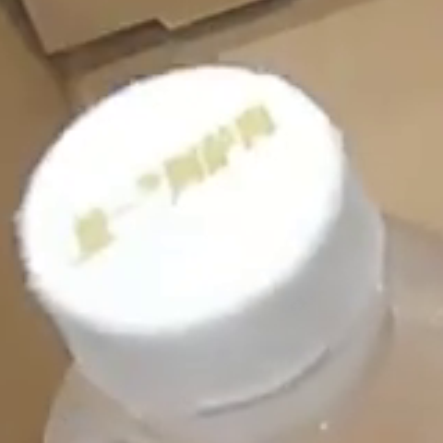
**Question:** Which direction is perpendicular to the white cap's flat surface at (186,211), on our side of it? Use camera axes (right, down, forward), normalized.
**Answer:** [-0.19, -0.51, -0.84]

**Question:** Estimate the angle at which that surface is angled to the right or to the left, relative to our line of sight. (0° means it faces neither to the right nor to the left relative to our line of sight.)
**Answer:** left by 14 deg

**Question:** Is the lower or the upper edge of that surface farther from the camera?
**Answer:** upper

